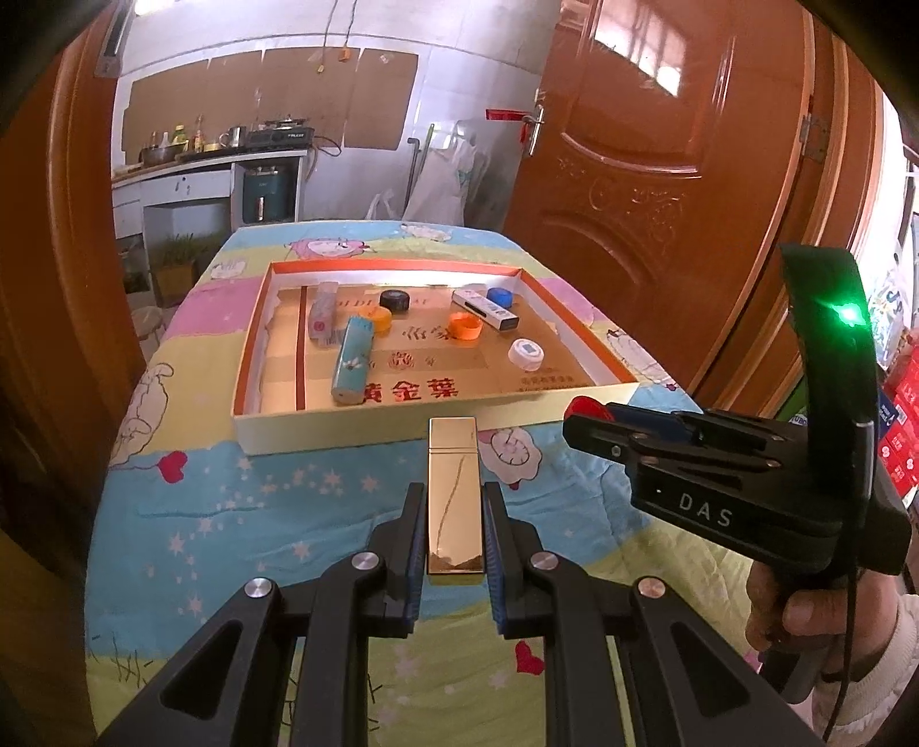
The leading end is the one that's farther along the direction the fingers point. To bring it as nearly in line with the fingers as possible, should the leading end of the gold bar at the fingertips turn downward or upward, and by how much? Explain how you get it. Ends: upper (452, 417); lower (457, 583)
Axis, lower to upper (right, down, forward): x=-0.04, y=-0.69, z=0.72
Fingers: x=-0.02, y=-0.19, z=0.98
Result: Turn it 33° downward.
